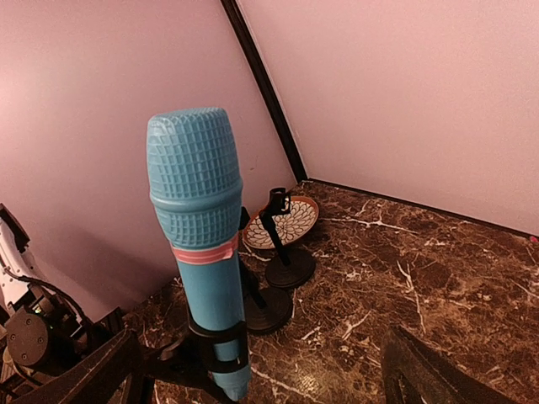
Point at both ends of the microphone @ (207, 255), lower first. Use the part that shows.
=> (238, 399) and (187, 109)
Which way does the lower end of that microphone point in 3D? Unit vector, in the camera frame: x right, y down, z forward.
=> (0.02, 0.89, 0.45)
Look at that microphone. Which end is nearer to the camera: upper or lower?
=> The upper end
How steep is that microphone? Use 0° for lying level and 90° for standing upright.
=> 70 degrees
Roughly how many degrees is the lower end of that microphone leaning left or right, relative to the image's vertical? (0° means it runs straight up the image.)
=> Right by 10 degrees
